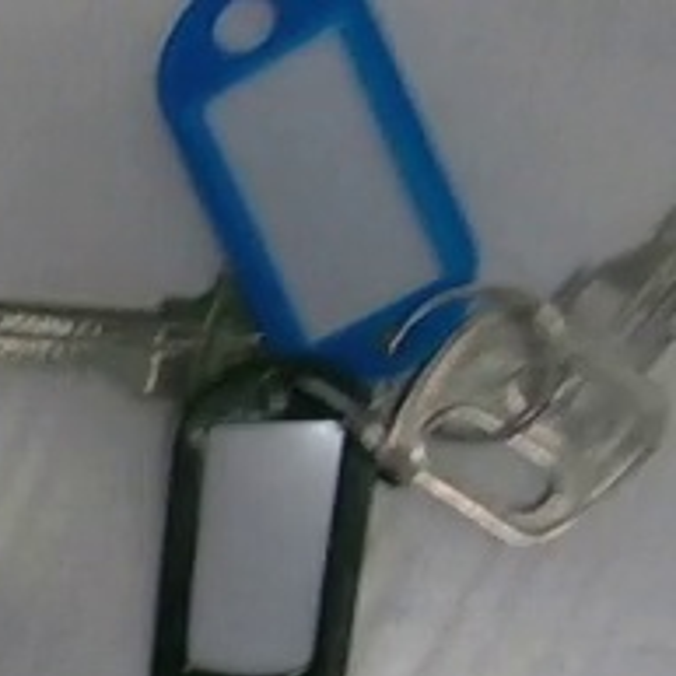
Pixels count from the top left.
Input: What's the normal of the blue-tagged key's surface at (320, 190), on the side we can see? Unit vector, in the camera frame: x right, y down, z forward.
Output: x=0.11, y=-0.10, z=-0.99
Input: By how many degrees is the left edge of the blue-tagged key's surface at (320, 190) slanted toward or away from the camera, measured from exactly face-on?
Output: toward by 5 deg
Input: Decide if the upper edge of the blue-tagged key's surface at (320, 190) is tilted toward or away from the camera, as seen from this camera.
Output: away
